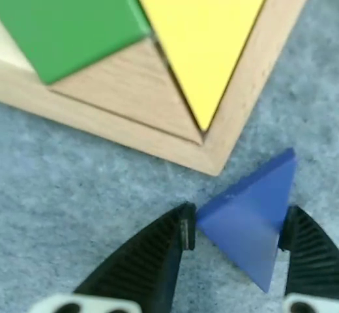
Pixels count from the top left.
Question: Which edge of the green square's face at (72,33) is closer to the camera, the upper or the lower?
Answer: Upper.

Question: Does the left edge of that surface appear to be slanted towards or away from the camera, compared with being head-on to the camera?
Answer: Away.

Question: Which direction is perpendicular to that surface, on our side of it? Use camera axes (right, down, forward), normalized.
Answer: (-0.15, 0.50, -0.85)

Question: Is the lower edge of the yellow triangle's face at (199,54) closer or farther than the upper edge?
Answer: Farther.

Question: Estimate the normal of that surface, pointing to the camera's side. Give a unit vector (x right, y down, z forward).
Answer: (-0.12, 0.48, -0.87)

